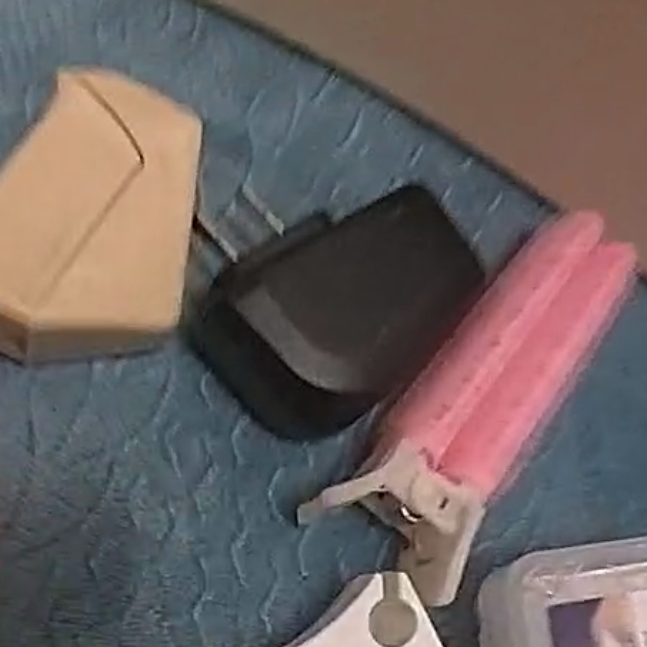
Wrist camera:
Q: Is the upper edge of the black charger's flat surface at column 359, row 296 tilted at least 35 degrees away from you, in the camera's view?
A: No
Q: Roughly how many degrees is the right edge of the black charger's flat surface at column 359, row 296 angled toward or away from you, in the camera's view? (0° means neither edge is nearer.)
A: Away from me by 26 degrees
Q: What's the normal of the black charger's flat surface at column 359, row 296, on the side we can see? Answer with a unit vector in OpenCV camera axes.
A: x=0.37, y=-0.31, z=-0.87
